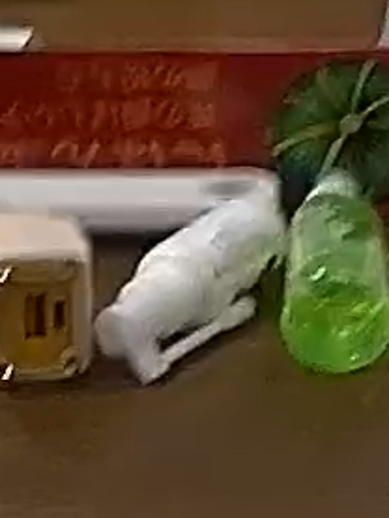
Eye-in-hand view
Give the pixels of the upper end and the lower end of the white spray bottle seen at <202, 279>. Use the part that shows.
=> <288, 190> and <115, 367>
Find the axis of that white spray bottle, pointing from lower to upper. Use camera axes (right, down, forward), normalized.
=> (0.45, -0.45, 0.77)
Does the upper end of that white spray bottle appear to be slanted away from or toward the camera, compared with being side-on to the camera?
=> Away
